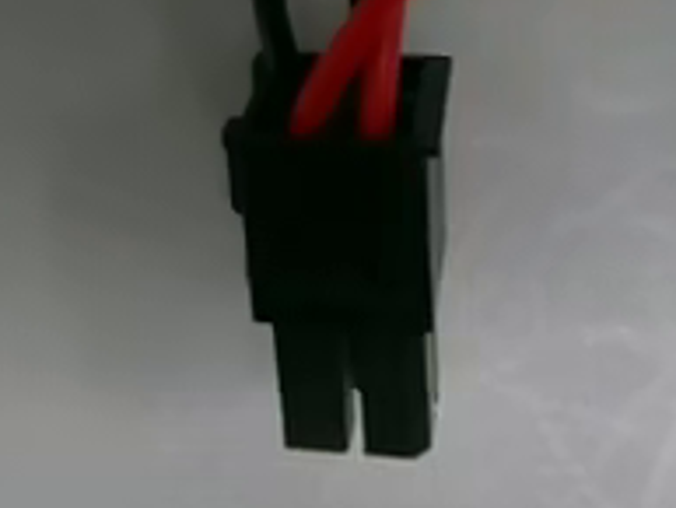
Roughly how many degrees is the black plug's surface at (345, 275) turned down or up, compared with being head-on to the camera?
40 degrees down
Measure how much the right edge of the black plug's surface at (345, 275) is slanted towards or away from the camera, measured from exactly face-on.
6 degrees towards the camera
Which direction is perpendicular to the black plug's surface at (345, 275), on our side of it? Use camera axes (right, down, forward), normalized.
(-0.08, 0.63, -0.77)
